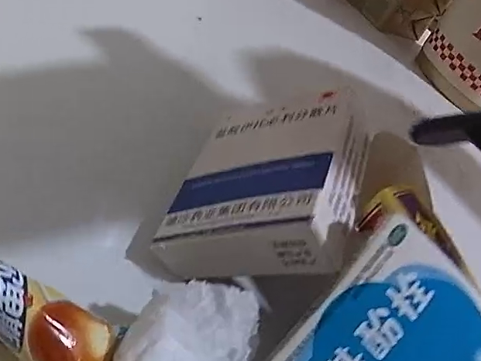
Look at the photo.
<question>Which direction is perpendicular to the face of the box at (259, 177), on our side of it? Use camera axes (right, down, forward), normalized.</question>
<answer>(-0.52, -0.73, -0.44)</answer>
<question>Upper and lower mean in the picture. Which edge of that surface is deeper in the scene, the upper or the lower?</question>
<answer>the upper edge</answer>
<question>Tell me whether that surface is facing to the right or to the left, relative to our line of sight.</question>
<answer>to the left</answer>
